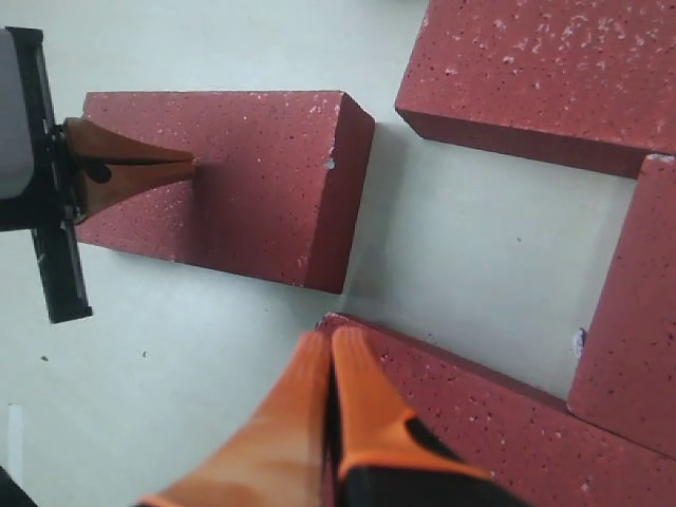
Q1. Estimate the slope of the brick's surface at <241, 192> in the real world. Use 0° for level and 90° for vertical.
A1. 2 degrees.

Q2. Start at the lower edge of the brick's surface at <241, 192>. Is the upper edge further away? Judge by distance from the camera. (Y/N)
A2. Y

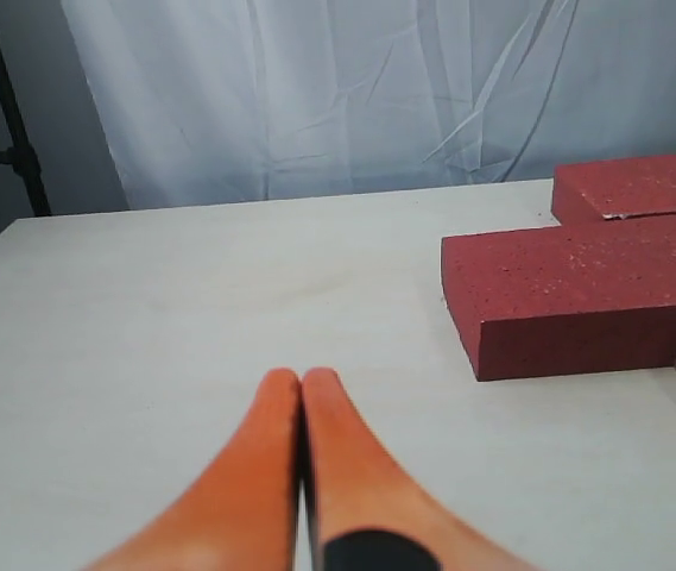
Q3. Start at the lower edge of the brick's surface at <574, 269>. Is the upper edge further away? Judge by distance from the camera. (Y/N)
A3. Y

